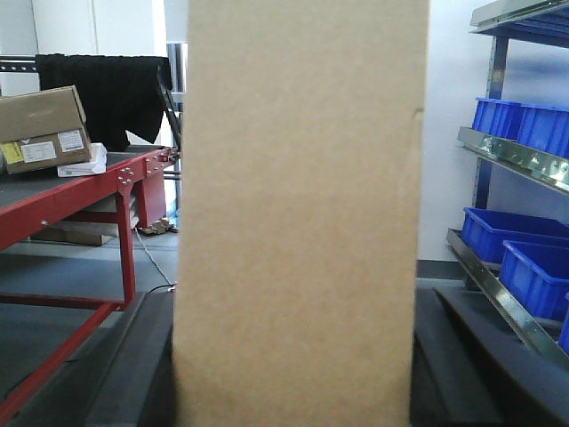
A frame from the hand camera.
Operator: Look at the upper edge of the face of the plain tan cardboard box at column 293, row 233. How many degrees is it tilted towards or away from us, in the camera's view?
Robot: 5 degrees towards
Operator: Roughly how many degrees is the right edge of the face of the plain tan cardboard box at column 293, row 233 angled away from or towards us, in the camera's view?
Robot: 0 degrees
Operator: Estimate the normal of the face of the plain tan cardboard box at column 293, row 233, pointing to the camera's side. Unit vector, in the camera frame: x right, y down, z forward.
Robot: [-0.03, 0.05, -1.00]
